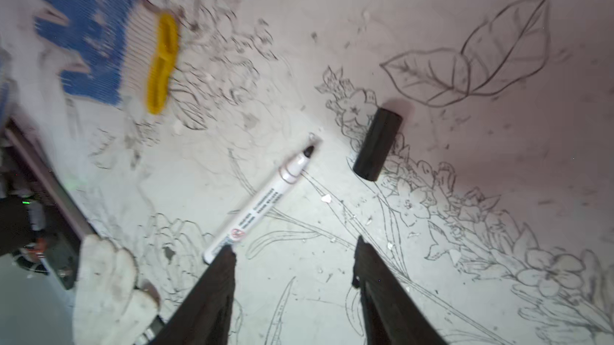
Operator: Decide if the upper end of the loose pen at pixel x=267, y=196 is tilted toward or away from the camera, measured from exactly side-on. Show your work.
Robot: Ends: upper x=321, y=141; lower x=204, y=262
Axis, lower to upper (right, down, forward): (0.65, -0.60, -0.46)
Result: toward the camera
